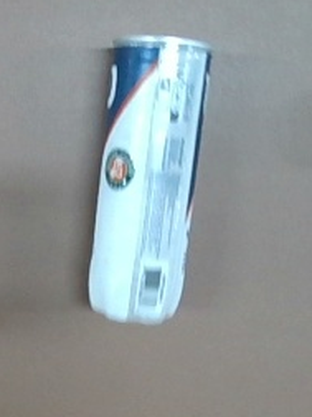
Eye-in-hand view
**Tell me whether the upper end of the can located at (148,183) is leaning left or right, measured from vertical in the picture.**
Right

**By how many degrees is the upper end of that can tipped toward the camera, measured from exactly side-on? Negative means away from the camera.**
6

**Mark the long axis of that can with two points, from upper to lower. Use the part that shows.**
(168,36) and (128,322)

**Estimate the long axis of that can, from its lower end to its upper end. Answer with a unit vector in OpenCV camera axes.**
(0.14, -0.98, -0.13)

